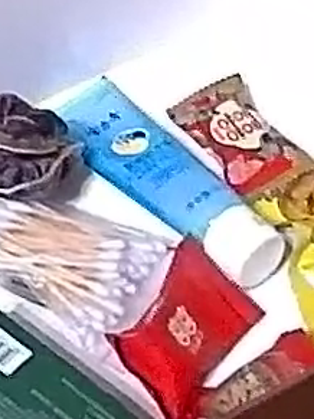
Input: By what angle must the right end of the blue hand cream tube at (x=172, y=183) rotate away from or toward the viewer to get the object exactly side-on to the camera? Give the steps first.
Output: Ends: right (x=275, y=274); left (x=68, y=93)
Axis, left to right (right, down, forward): (0.57, 0.52, -0.63)
Result: Turn it 40° away from the viewer.
